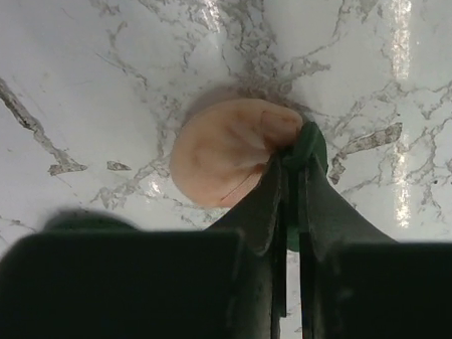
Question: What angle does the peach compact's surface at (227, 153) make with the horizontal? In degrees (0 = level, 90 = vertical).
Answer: 20 degrees

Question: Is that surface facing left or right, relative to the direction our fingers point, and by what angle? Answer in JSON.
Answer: {"direction": "left", "degrees": 7}

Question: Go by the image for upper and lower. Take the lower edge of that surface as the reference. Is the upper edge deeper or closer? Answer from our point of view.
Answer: closer

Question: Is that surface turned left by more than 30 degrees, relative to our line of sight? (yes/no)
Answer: no

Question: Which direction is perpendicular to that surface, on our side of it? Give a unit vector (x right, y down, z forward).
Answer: (-0.28, 0.46, -0.85)

